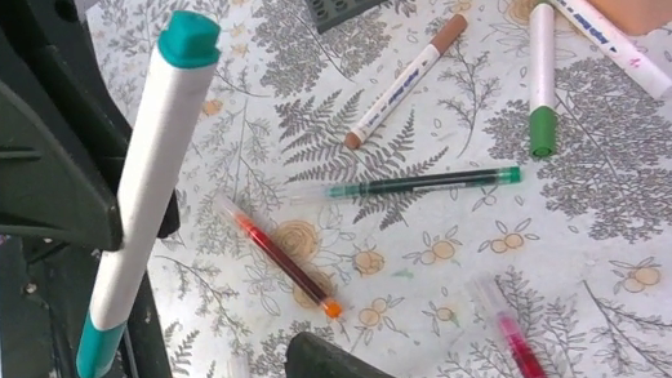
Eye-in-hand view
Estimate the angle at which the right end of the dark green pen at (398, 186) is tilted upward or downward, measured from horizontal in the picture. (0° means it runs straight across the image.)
6 degrees upward.
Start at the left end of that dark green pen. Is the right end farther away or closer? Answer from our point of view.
Closer.
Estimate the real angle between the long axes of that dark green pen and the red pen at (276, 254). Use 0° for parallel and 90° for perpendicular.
43 degrees.
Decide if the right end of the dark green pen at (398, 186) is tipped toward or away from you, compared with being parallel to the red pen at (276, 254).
Away from me.
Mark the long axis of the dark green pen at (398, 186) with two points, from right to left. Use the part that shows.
(521, 174) and (293, 196)
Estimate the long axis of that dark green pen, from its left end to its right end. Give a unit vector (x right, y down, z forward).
[0.96, -0.08, -0.26]
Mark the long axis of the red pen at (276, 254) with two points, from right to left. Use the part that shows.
(339, 315) and (216, 196)
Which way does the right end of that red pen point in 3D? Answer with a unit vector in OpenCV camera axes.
[0.65, 0.51, -0.56]
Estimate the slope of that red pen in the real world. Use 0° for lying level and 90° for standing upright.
0 degrees.
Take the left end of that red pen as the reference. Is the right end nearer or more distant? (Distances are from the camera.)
Nearer.
